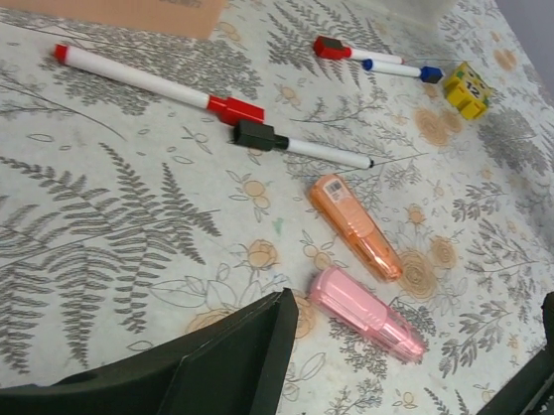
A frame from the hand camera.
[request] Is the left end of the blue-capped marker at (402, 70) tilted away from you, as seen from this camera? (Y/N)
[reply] N
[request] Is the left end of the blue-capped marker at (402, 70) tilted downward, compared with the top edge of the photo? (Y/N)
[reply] N
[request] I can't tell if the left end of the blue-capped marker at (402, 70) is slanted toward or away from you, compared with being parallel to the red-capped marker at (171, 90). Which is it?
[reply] Toward.
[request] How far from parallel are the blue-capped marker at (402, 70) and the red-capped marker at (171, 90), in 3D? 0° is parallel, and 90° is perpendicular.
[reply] 21°.
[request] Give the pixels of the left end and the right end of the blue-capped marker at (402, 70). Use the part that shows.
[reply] (361, 64) and (442, 76)
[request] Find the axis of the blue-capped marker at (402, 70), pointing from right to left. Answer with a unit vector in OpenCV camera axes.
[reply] (-0.88, 0.13, -0.47)
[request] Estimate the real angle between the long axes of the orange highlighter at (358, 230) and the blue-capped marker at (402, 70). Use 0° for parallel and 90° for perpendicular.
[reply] 67°.
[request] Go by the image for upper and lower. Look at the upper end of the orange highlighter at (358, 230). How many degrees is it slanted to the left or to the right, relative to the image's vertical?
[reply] Left by 39°.
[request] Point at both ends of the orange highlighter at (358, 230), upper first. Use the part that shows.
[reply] (318, 180) and (398, 278)
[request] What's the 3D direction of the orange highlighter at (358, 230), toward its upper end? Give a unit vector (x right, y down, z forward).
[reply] (-0.62, -0.78, 0.10)
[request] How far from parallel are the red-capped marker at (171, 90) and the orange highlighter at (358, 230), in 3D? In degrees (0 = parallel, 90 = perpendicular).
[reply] 46°.
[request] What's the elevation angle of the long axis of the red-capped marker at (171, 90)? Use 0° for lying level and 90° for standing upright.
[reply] 1°.
